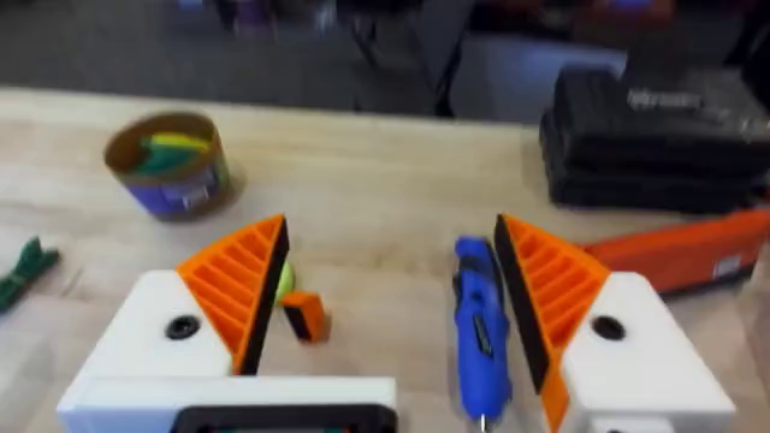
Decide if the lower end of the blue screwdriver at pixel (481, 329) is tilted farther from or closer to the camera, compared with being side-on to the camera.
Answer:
closer
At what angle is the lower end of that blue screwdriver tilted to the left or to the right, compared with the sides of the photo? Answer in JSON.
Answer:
{"direction": "right", "degrees": 4}
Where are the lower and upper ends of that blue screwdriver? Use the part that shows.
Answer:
(488, 432) and (475, 236)
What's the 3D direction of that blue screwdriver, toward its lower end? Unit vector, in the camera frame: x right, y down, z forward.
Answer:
(-0.09, 0.73, -0.68)
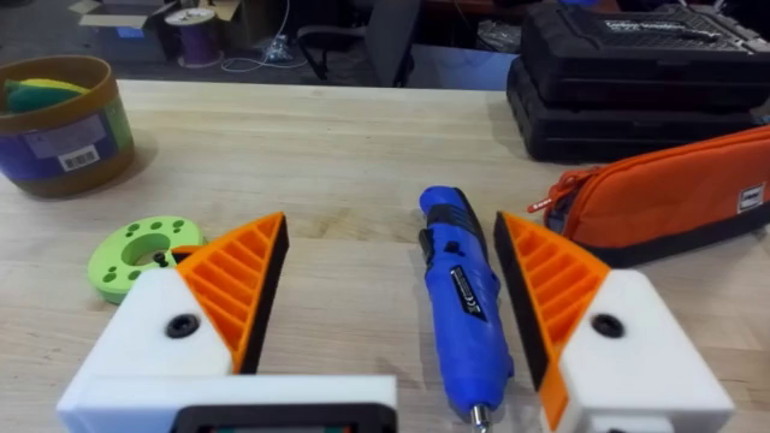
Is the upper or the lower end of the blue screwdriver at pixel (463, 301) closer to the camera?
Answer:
the lower end
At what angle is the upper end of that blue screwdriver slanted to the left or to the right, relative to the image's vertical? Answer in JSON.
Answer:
{"direction": "left", "degrees": 9}
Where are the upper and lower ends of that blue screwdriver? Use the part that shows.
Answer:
(445, 184) and (483, 432)
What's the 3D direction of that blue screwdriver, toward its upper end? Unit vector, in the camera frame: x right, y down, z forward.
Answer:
(0.01, -0.66, 0.75)
